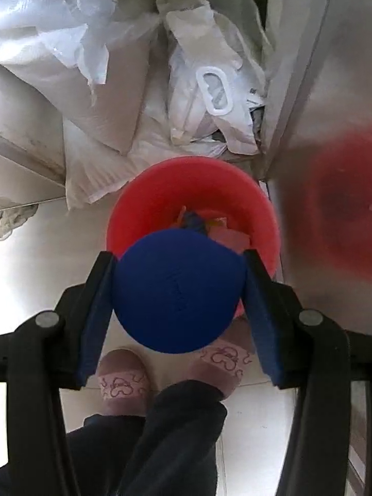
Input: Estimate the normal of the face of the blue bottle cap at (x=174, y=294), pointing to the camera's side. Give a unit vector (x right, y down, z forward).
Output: [-0.01, -0.07, -1.00]
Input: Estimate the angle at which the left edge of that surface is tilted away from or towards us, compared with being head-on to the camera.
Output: 3° away from us.
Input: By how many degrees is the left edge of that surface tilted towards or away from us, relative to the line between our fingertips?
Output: 3° away from us.
